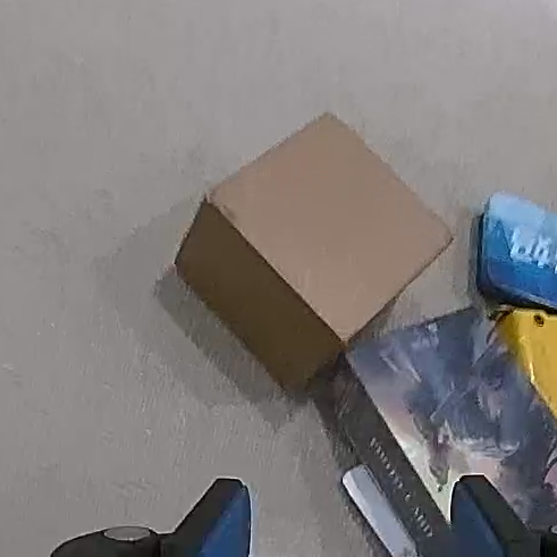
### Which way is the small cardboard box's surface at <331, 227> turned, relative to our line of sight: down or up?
Up.

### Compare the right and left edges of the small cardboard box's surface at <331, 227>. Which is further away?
The right edge.

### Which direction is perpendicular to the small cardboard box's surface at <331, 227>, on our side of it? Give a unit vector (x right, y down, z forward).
(0.33, -0.40, -0.85)

